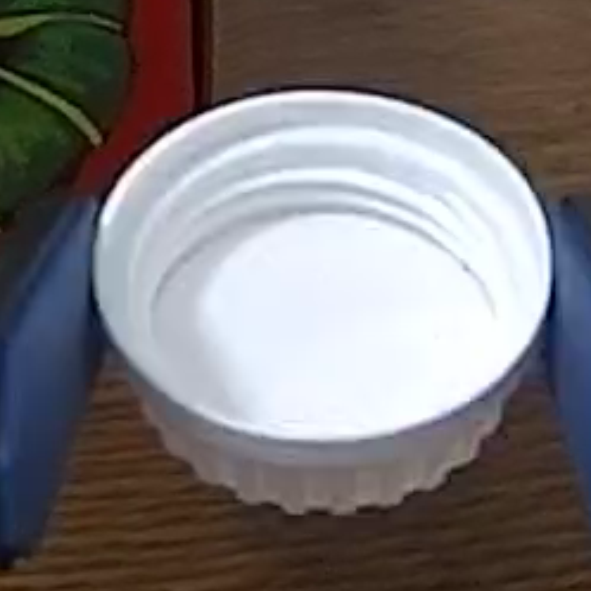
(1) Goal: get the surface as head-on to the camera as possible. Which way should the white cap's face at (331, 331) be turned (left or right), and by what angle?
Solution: turn it right by 1 deg
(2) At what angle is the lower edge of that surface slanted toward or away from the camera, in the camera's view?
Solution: toward the camera by 41 deg
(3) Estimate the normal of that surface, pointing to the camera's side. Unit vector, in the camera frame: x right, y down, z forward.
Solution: x=-0.03, y=-0.67, z=-0.75
